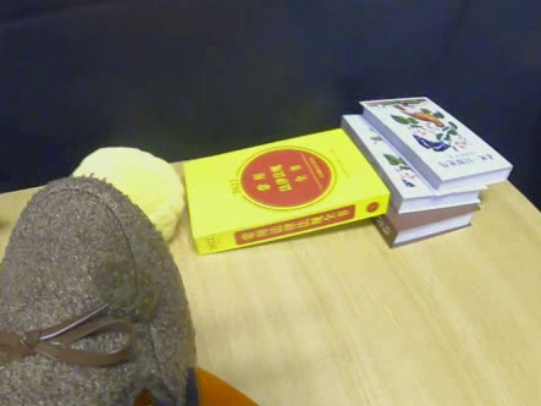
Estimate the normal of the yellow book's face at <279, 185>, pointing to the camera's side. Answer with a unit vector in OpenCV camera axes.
[-0.09, -0.69, -0.72]

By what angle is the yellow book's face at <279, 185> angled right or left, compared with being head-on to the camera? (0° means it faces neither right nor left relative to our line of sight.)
6° left

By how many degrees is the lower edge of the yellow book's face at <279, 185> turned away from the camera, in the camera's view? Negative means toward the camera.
-47

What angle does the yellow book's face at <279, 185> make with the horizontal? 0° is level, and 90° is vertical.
8°

